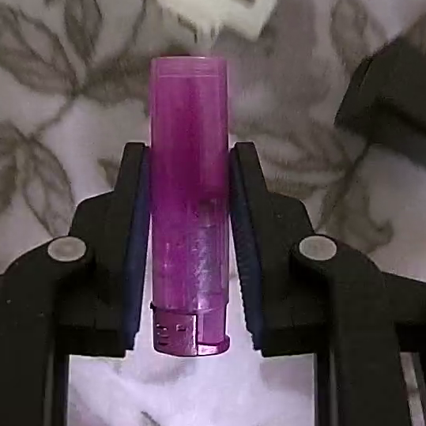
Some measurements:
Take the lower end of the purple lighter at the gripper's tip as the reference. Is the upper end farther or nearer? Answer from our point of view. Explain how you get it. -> Ends: upper (188, 56); lower (189, 356)
Axis, lower to upper (right, down, forward): [0.00, -0.98, -0.20]
Result: nearer
